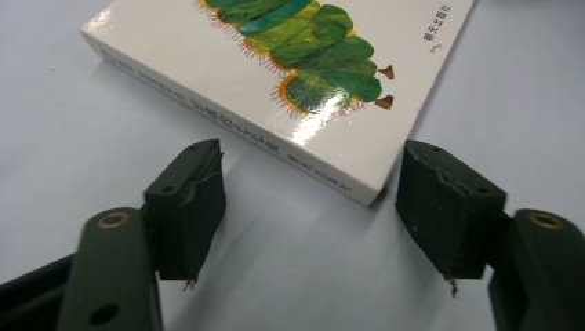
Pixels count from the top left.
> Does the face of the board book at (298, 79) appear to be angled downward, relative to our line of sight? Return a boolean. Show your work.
Normal (right, down, forward): x=0.06, y=-0.42, z=-0.91
Result: false
